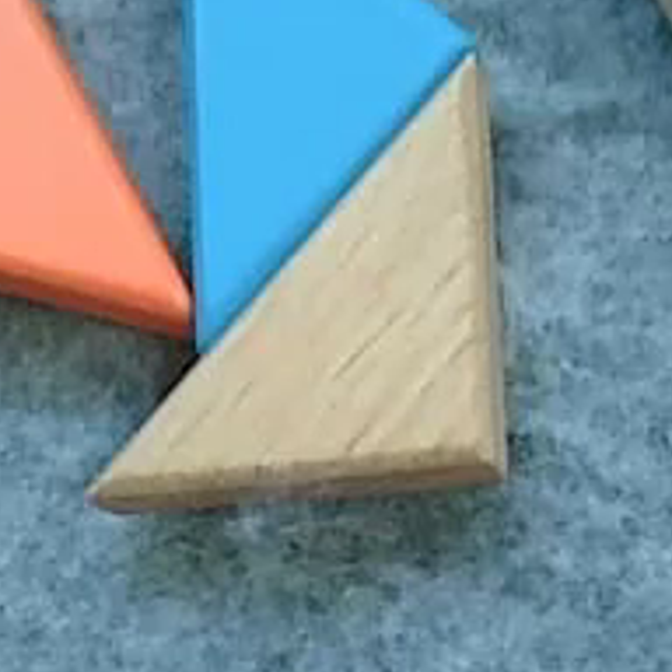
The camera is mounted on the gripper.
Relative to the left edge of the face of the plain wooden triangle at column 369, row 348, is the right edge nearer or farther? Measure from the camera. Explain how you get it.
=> Normal (right, down, forward): x=-0.25, y=-0.35, z=-0.90
Result: Nearer.
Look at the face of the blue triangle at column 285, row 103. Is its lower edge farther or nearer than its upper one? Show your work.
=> Normal (right, down, forward): x=-0.23, y=-0.31, z=-0.92
Result: Nearer.
